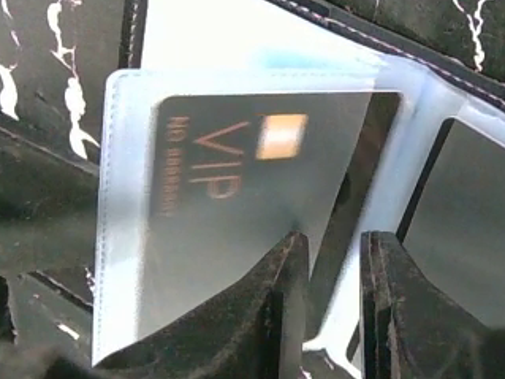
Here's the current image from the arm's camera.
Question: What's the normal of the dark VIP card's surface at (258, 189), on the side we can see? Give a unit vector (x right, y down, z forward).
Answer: x=0.32, y=0.61, z=-0.72

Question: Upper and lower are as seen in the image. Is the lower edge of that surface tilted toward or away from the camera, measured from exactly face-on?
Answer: Away

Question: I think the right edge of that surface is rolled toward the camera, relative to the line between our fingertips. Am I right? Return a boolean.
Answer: False

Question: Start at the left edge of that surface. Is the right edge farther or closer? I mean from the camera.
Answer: Farther

